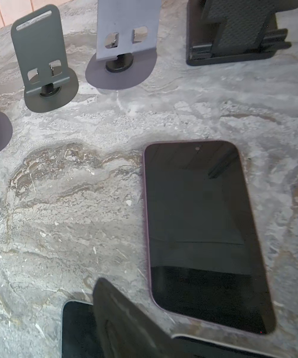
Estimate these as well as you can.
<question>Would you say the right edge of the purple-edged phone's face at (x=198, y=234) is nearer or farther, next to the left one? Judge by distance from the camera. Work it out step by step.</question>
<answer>Normal (right, down, forward): (0.20, -0.37, -0.91)
Result: Farther.</answer>
